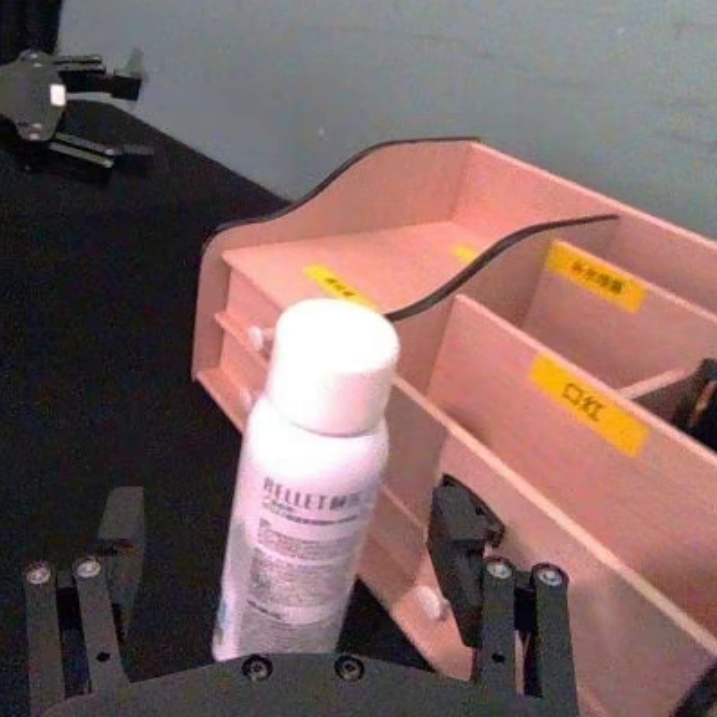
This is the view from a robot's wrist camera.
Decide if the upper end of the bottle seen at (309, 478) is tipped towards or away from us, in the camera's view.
towards

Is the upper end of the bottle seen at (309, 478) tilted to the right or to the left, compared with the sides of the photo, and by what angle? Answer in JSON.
{"direction": "right", "degrees": 12}

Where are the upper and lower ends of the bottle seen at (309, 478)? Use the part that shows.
(347, 302) and (266, 675)

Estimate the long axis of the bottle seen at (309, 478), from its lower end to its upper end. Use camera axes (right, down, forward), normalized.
[0.20, -0.86, -0.47]

